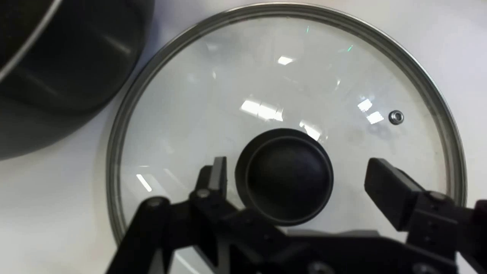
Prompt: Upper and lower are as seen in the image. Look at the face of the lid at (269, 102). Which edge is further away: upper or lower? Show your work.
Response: Normal (right, down, forward): (-0.06, -0.08, -0.99)
Result: Upper.

